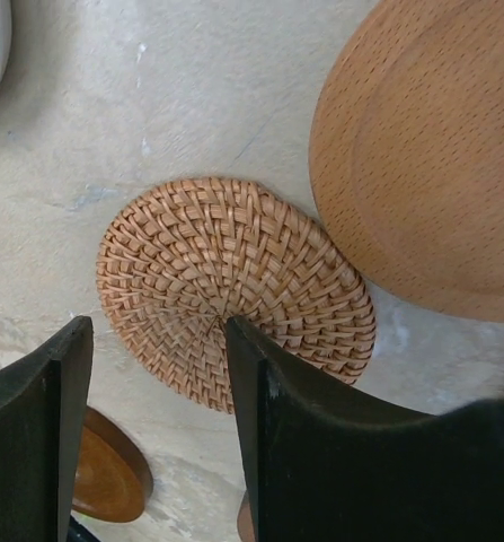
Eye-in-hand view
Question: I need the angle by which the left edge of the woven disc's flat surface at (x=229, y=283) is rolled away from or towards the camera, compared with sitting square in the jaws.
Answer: Away by 23 degrees.

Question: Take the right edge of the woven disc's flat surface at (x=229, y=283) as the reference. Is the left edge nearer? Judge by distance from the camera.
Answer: No.

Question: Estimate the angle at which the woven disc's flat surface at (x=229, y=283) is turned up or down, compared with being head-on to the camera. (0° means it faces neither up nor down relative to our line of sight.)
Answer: Down by 30 degrees.

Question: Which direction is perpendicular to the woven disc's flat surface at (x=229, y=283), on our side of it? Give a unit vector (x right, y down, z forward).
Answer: x=-0.23, y=0.45, z=-0.86

